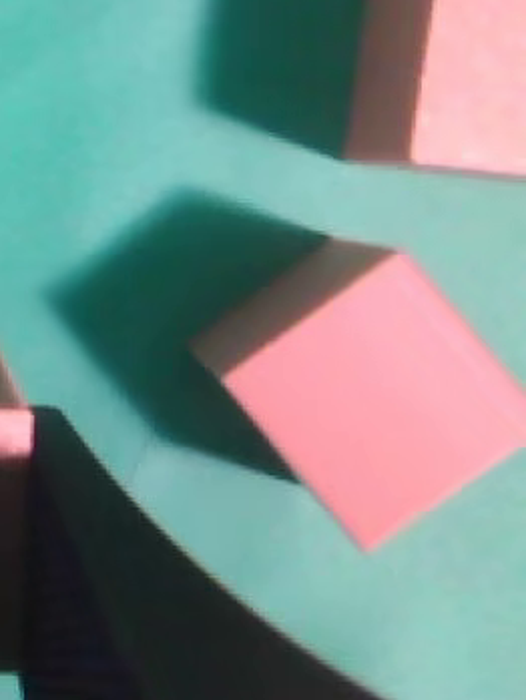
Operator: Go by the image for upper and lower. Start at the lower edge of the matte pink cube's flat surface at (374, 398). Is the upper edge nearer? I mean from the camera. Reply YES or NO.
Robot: YES
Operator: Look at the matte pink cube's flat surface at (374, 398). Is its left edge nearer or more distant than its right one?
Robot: Nearer
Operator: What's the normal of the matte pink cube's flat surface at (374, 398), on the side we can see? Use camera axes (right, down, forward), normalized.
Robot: [0.23, 0.13, -0.97]
